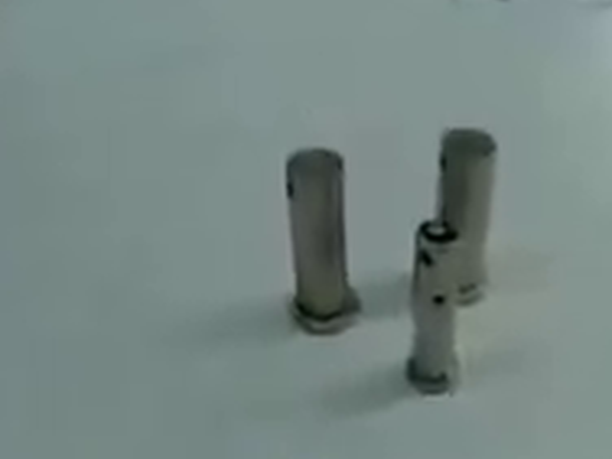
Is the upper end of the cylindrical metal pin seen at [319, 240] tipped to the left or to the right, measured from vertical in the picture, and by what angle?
4° left

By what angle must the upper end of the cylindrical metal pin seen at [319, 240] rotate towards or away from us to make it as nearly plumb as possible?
turn it 1° towards us

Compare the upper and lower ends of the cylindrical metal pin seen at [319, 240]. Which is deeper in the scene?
lower

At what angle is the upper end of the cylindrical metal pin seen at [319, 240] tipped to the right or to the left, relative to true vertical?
0°

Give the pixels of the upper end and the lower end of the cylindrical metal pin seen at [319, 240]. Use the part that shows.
[315, 148] and [327, 333]

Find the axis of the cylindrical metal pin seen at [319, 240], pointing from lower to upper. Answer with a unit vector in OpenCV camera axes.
(-0.06, -0.78, -0.63)

